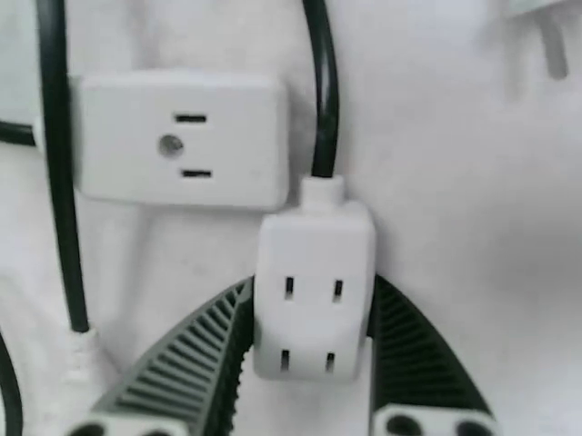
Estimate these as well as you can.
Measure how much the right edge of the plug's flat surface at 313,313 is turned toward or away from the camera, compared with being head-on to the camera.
1 deg toward the camera.

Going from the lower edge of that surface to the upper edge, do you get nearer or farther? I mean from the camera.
Nearer.

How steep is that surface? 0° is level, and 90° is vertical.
7 deg.

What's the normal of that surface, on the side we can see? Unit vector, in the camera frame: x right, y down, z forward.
[-0.06, 0.26, -0.96]

